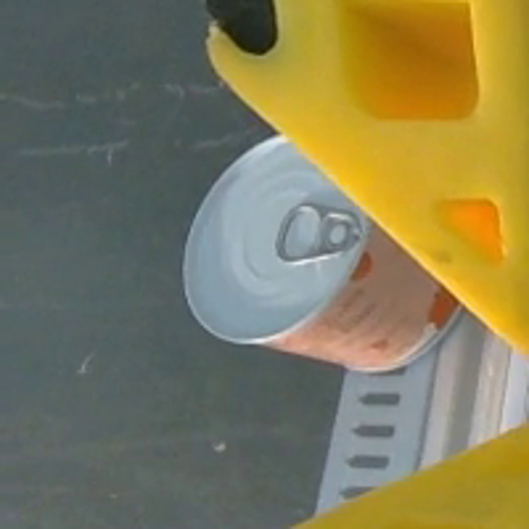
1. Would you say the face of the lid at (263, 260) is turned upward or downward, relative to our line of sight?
Upward.
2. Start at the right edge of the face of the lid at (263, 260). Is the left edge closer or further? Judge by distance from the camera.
Further.
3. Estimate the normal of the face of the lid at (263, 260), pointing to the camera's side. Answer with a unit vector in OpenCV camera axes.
(-0.64, -0.28, -0.71)
